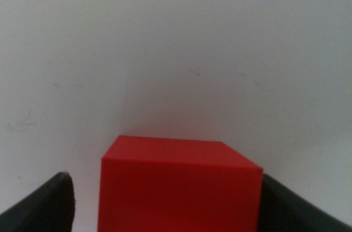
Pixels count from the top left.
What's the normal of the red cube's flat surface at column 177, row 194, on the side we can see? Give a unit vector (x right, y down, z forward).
x=0.14, y=0.06, z=-0.99
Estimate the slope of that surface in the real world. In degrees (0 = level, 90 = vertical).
2 degrees
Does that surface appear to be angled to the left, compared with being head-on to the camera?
no
